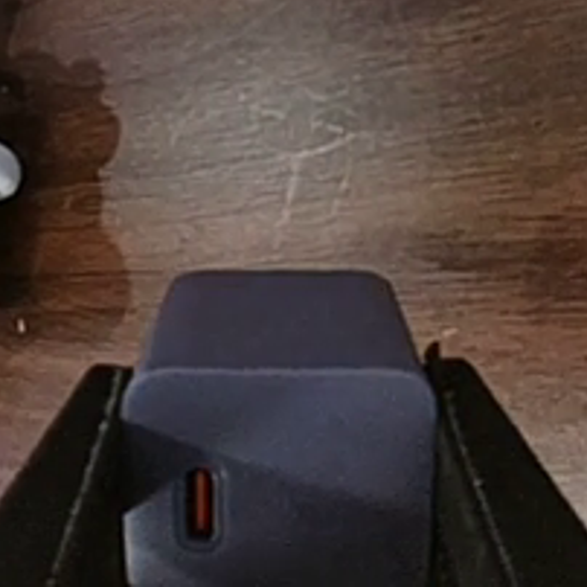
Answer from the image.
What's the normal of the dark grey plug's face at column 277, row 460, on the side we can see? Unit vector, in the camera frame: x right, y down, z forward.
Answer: x=-0.01, y=0.30, z=-0.95
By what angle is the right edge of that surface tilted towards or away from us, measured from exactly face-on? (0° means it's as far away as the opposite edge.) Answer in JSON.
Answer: {"direction": "towards", "degrees": 1}
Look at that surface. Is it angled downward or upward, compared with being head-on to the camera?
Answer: Down
